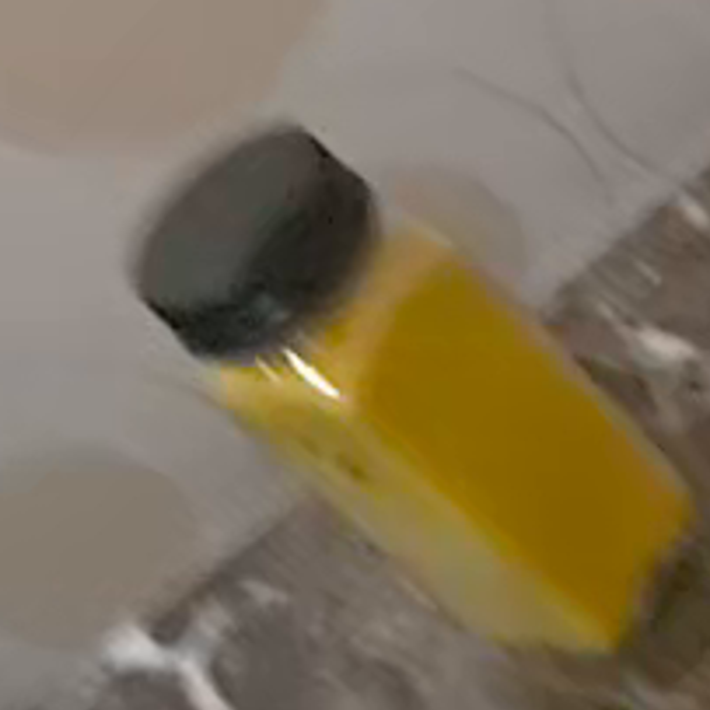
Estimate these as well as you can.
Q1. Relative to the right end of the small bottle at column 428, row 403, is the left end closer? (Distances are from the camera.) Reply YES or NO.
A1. YES

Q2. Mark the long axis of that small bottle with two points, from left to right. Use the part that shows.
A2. column 182, row 180 and column 652, row 605

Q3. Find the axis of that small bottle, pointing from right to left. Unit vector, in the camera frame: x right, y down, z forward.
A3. x=-0.67, y=-0.61, z=-0.43

